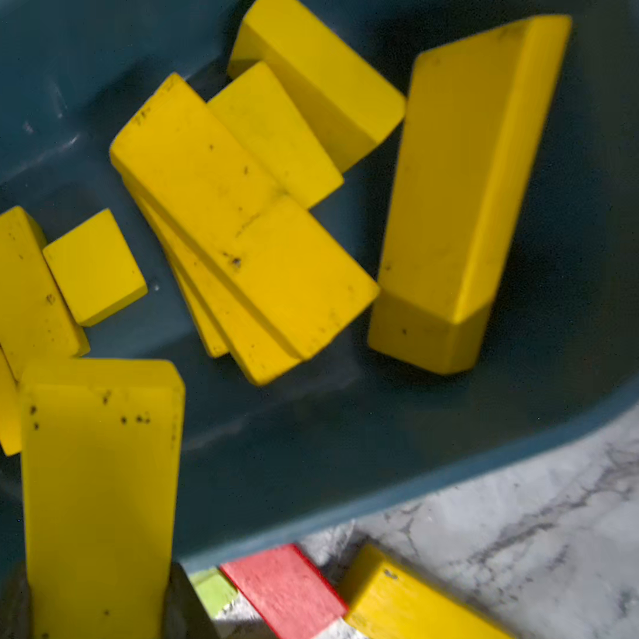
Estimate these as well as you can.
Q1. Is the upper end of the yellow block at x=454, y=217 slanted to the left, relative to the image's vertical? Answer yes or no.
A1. No.

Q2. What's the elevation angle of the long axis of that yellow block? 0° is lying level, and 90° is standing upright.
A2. 16°.

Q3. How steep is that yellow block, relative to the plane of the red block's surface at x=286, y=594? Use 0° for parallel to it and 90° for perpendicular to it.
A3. 15°.

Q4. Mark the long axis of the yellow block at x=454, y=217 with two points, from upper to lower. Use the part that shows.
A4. x=499, y=25 and x=420, y=369

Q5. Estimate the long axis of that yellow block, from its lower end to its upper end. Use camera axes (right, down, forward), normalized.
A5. x=0.10, y=-0.96, z=-0.24

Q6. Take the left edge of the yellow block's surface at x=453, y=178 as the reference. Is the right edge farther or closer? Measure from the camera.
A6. Closer.

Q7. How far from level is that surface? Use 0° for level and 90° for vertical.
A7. 62°.

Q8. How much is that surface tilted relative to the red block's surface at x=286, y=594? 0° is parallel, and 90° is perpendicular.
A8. 66°.

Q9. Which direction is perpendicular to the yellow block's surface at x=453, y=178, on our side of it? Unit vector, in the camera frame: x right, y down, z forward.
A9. x=-0.64, y=0.11, z=-0.76

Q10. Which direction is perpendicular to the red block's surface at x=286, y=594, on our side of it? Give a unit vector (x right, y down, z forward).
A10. x=0.42, y=0.01, z=-0.91

